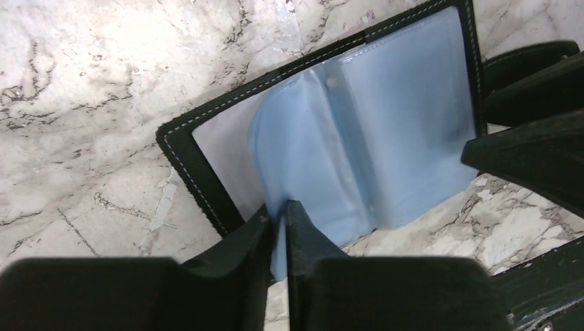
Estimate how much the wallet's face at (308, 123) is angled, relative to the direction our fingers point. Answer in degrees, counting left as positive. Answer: -13
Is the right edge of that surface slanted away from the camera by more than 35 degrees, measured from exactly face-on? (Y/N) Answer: N
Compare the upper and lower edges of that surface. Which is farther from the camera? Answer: Lower
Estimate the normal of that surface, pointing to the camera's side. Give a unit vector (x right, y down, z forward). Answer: (0.19, 0.33, -0.93)
